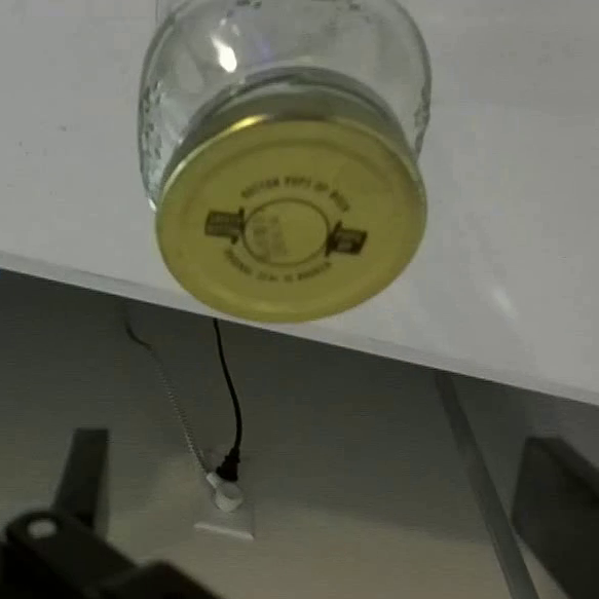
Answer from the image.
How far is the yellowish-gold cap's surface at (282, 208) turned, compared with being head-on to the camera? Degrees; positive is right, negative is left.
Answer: 6
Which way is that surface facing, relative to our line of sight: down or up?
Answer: Down
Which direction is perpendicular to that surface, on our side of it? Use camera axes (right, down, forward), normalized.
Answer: [0.10, 0.65, -0.75]
